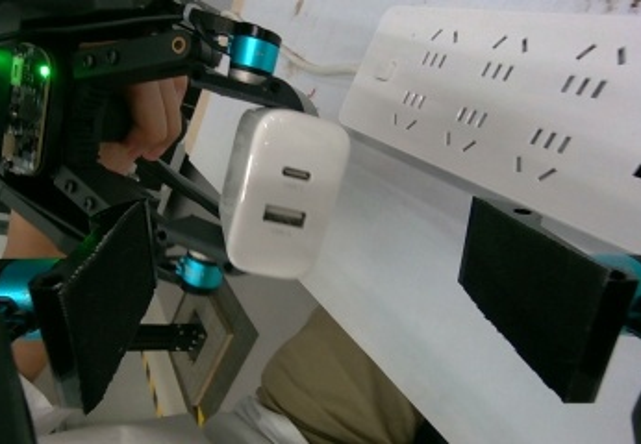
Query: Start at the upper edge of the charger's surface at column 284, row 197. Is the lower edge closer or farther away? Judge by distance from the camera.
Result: farther away
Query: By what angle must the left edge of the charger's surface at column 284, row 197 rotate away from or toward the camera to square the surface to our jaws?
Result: turn it 3 degrees away from the camera
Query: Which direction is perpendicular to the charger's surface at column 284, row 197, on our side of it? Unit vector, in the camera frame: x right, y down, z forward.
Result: x=0.18, y=0.28, z=-0.94
